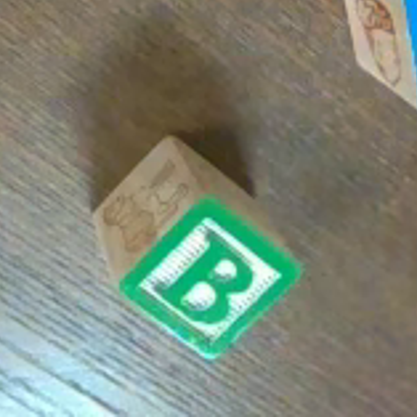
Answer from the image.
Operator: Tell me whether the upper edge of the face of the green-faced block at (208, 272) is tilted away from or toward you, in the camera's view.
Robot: Toward me.
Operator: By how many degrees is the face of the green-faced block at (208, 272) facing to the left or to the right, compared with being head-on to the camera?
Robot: 17 deg to the right.
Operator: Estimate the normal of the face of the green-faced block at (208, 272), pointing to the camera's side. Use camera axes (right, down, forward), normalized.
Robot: x=0.26, y=0.47, z=-0.85
